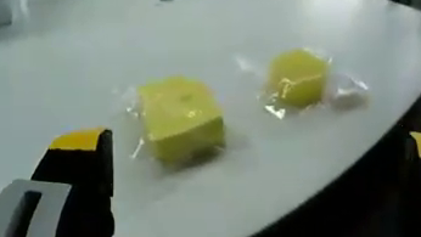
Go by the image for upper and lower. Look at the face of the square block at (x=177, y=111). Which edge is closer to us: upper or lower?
Lower
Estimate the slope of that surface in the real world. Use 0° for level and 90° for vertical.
4 degrees
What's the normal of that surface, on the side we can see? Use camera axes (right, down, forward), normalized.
[-0.01, -0.68, -0.73]
